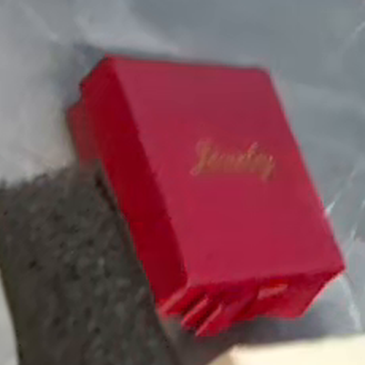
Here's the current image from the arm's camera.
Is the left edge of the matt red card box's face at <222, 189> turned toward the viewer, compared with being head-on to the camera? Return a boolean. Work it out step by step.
Normal (right, down, forward): x=0.59, y=-0.47, z=-0.65
Result: true
